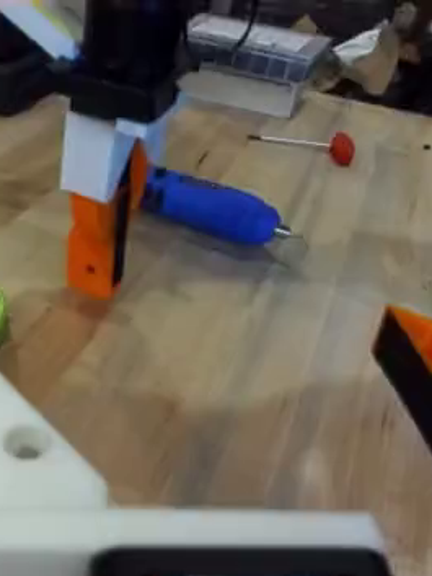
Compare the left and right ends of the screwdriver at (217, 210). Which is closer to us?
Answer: right
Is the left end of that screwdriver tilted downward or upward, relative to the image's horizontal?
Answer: up
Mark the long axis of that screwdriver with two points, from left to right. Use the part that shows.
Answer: (146, 187) and (291, 235)
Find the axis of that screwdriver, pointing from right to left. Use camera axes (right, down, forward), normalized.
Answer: (-0.91, -0.35, 0.19)
